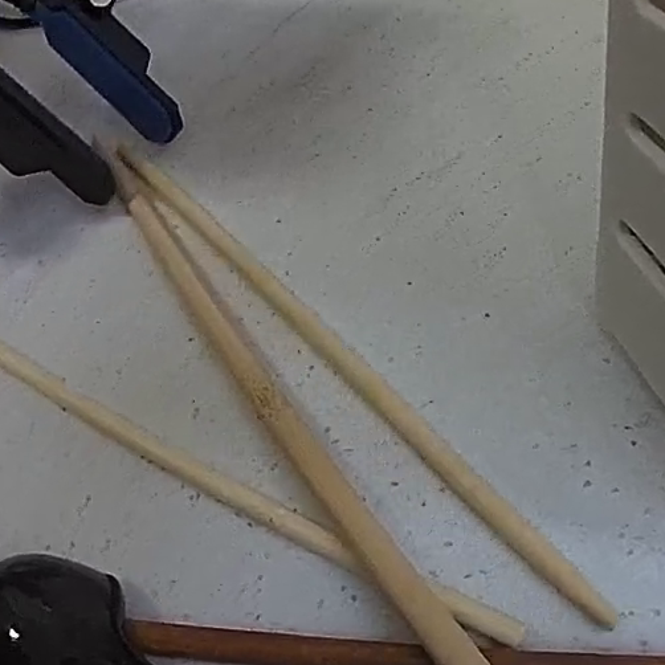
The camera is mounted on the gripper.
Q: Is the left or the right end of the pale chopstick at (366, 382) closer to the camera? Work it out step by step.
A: Ends: right (614, 624); left (123, 141)
Axis, left to right (right, down, forward): [0.57, 0.55, -0.61]
Result: The right end
